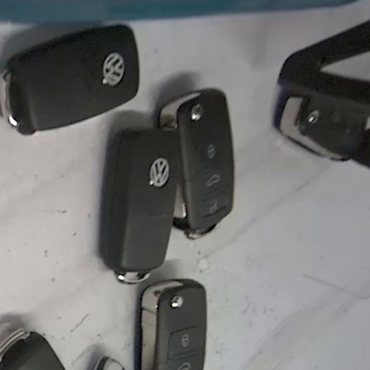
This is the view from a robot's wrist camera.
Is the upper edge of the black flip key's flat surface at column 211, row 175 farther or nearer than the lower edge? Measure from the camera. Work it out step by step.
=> Normal (right, down, forward): (0.76, 0.19, -0.63)
Result: Nearer.
